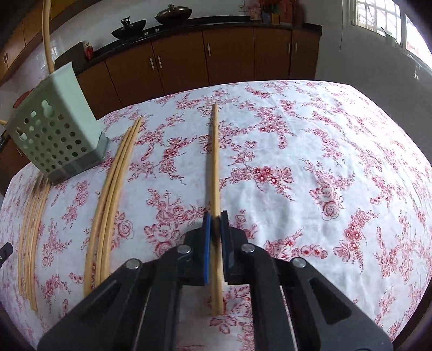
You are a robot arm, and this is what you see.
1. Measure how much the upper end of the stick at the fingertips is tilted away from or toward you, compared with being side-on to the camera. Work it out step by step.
Ends: upper [214, 103]; lower [217, 316]
Axis, lower to upper (right, down, forward): [-0.01, -0.79, 0.61]
Result: 41 degrees away
